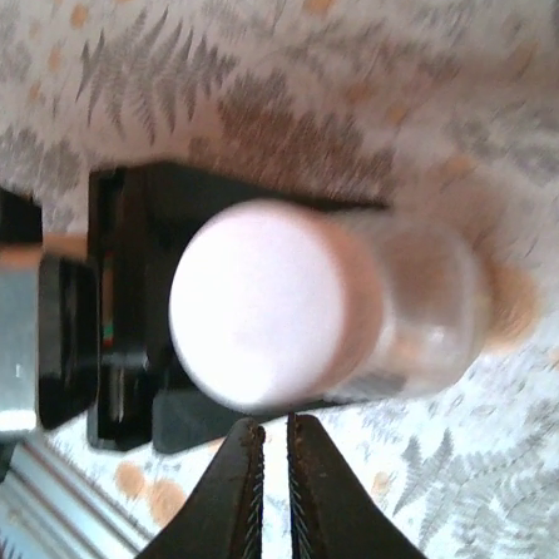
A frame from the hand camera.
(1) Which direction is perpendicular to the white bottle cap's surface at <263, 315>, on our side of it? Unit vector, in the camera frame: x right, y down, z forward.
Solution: x=-0.35, y=-0.06, z=-0.93
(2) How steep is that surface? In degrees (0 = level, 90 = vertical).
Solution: 6 degrees
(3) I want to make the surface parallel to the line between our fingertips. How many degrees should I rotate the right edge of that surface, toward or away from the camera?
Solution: turn it 22 degrees away from the camera
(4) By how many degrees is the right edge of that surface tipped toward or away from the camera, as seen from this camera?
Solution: 23 degrees toward
